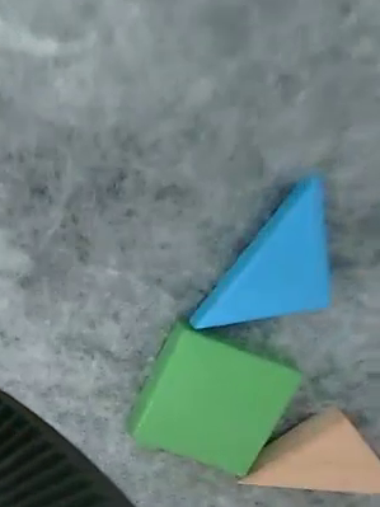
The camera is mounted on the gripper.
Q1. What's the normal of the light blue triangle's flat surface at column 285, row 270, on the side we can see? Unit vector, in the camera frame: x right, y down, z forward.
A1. [0.24, 0.20, -0.95]

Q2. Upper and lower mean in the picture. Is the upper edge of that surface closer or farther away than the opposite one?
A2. Closer

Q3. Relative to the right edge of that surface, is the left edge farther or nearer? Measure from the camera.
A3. Nearer

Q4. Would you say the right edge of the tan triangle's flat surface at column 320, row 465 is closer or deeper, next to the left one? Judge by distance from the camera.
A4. Deeper

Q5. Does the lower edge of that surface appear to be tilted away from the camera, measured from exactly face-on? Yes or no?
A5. Yes

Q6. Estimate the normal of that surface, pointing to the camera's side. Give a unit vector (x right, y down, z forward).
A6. [0.29, 0.26, -0.92]

